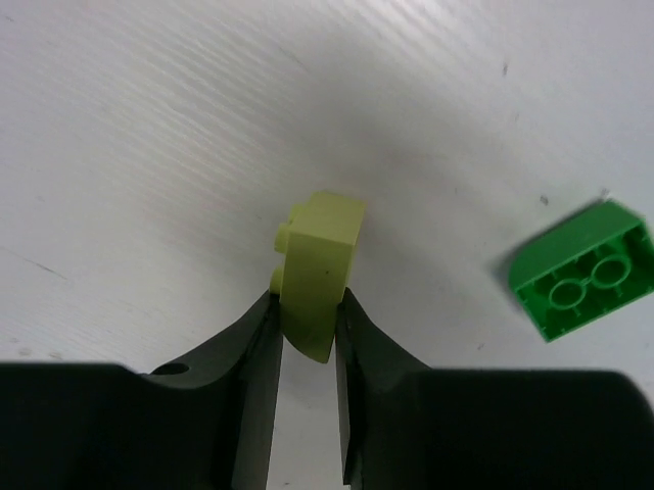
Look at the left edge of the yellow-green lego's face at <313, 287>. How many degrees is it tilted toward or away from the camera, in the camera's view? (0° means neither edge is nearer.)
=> Away from the camera by 12°
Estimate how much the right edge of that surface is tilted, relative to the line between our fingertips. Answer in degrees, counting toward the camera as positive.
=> 8
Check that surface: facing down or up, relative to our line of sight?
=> Down
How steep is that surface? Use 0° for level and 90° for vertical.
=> 6°
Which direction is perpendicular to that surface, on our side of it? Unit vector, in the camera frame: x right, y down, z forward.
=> x=-0.14, y=0.49, z=-0.86
